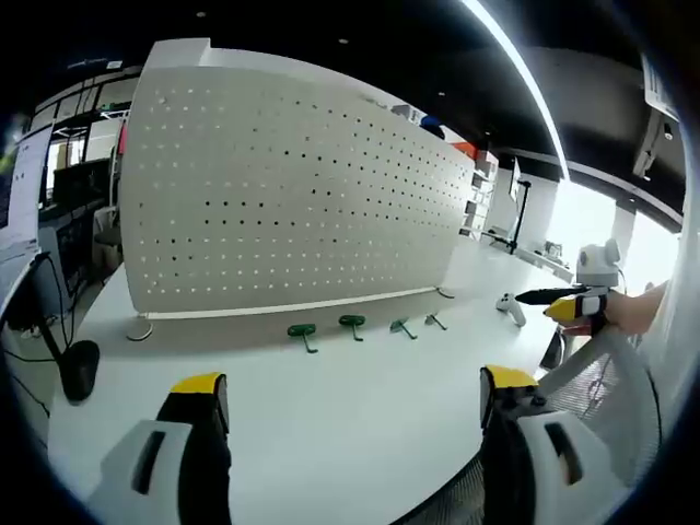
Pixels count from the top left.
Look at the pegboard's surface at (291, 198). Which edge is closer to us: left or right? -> The left edge
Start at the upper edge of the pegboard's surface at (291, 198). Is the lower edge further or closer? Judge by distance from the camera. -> Further
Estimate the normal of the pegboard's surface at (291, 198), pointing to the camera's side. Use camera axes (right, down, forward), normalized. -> (0.50, 0.38, -0.78)
